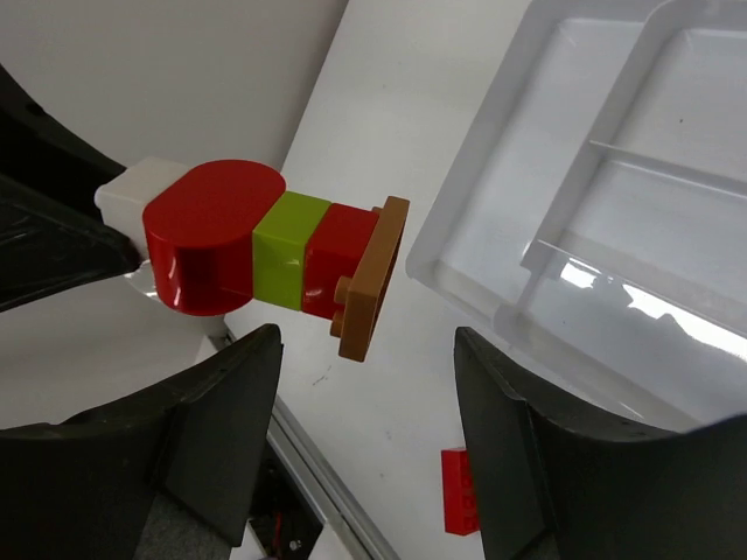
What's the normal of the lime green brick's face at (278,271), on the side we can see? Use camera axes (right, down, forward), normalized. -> [-0.20, 0.49, -0.85]
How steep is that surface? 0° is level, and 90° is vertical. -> 50 degrees
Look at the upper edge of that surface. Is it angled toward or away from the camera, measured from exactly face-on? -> Toward
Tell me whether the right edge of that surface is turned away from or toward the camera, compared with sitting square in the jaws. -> Toward
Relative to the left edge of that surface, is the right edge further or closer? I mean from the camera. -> Closer
